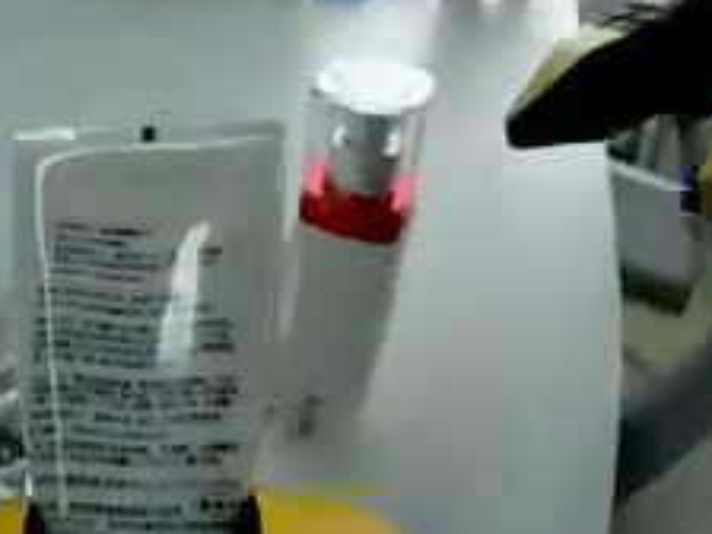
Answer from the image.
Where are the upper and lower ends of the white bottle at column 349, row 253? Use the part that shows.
column 373, row 60 and column 311, row 443
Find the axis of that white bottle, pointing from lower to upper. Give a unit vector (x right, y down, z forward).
(0.14, -0.85, -0.51)
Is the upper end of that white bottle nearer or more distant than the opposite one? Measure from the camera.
Nearer.
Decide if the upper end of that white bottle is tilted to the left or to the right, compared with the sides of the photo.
To the right.
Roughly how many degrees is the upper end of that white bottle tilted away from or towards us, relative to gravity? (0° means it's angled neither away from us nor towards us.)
5° away from us.
